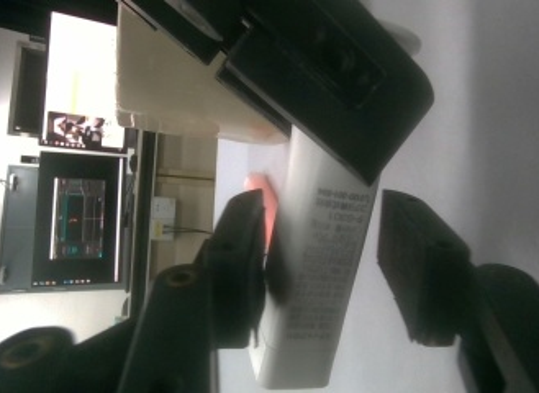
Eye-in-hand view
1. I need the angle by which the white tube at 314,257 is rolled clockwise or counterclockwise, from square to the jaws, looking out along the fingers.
Clockwise by 8°.
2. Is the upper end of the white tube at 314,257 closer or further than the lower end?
Closer.
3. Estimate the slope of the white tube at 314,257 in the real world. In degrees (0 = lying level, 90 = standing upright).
0°.
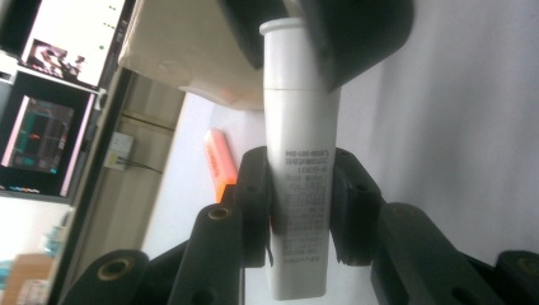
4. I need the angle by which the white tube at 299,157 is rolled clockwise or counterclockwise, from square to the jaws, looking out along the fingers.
Counterclockwise by 3°.
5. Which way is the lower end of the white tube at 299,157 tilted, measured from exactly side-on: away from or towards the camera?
Away.
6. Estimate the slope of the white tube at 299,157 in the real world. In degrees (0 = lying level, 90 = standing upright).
25°.
